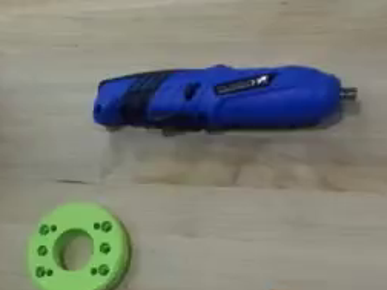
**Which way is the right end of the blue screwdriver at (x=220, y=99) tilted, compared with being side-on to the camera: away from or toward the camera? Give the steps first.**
Ends: right (x=356, y=99); left (x=94, y=99)
Axis, left to right (right, down, forward): (0.98, 0.04, -0.21)
Result: Toward the camera.

